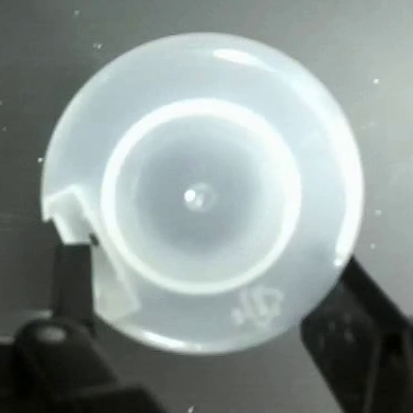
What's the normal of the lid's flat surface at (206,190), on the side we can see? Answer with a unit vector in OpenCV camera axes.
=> x=-0.12, y=-0.09, z=-0.99
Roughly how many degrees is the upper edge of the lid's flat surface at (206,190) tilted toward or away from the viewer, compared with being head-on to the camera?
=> Away by 6 degrees
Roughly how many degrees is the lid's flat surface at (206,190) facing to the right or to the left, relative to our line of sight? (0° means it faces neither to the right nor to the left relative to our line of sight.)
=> Left by 7 degrees
